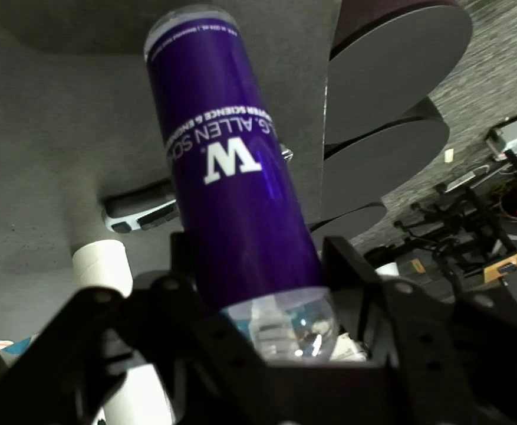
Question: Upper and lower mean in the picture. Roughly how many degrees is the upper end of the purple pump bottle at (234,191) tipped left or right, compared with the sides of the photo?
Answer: 17° left

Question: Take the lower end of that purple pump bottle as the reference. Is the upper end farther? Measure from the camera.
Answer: yes

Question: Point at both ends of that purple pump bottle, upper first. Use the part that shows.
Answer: (180,8) and (288,371)

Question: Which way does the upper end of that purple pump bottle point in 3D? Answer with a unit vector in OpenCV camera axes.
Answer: x=-0.28, y=-0.91, z=0.32

